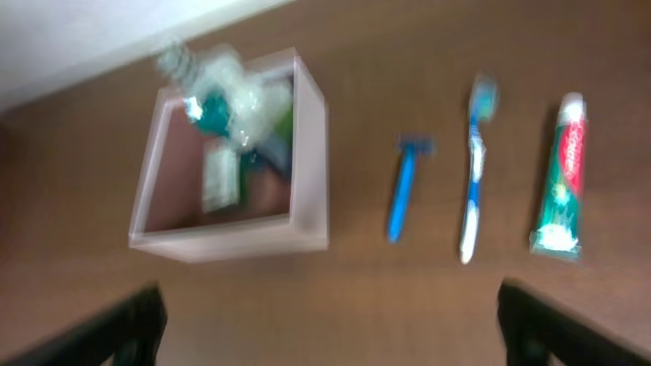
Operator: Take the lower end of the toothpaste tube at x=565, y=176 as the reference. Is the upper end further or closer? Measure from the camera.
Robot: Further
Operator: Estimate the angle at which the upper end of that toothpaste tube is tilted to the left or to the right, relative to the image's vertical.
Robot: Right by 8 degrees
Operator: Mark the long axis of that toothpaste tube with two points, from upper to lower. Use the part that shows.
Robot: x=576, y=92 and x=554, y=256
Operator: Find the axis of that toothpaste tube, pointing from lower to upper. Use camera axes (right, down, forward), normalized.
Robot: x=0.27, y=-0.94, z=0.20
